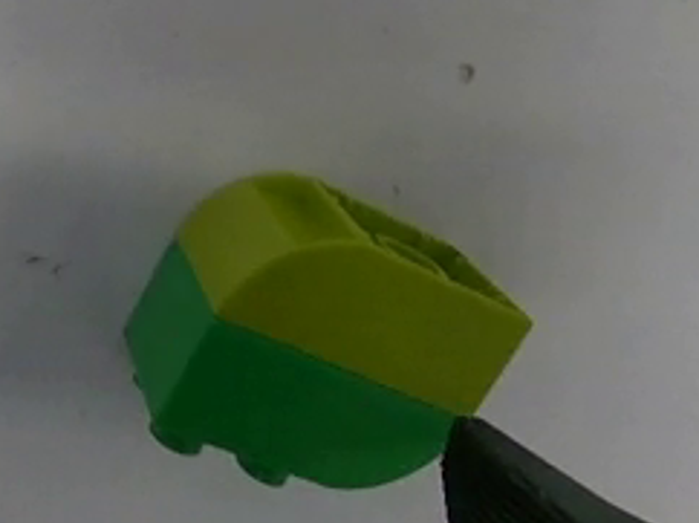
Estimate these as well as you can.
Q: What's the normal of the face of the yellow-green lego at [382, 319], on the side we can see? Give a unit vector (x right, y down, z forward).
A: (0.33, 0.36, -0.87)
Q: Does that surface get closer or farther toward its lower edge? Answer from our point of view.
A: Farther
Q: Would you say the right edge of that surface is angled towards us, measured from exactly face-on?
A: No
